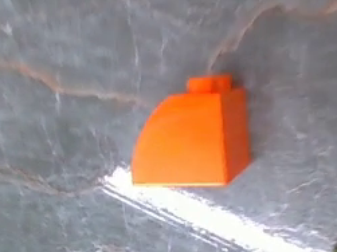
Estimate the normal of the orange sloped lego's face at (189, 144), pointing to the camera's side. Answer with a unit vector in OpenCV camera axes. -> [-0.36, 0.14, -0.92]
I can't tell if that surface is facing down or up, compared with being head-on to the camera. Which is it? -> down
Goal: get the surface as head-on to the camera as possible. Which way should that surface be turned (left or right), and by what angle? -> turn it right by 19°
